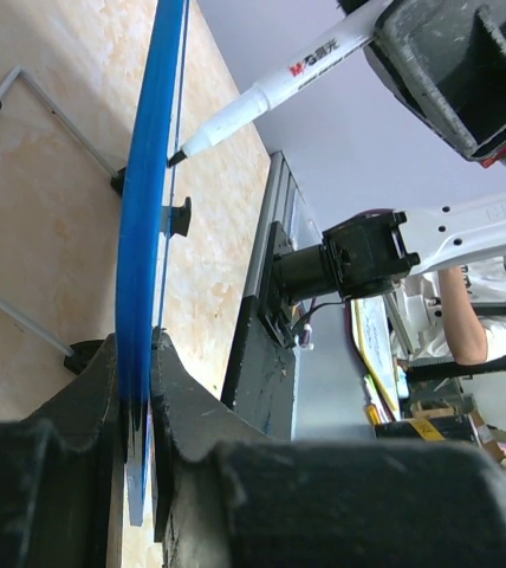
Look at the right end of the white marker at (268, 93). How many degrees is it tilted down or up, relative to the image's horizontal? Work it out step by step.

Ends: right (394, 4); left (167, 164)
Result: 35° up

